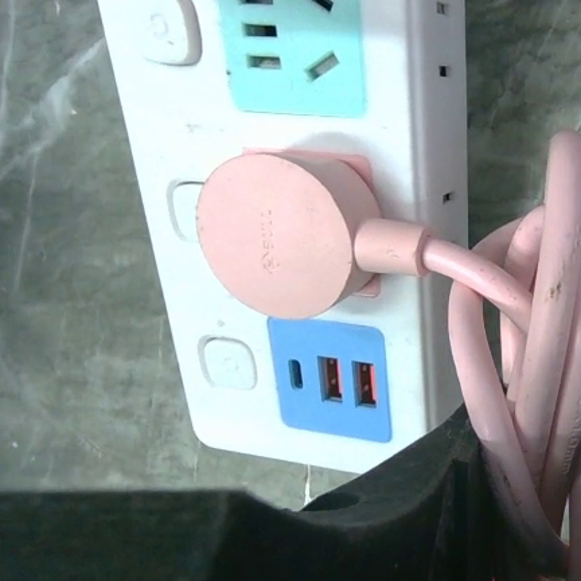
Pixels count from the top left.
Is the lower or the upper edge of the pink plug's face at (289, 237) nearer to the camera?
the upper edge
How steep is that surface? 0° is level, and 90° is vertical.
10 degrees
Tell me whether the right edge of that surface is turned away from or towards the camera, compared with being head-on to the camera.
towards the camera
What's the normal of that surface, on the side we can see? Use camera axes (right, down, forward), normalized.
[-0.55, 0.25, -0.80]
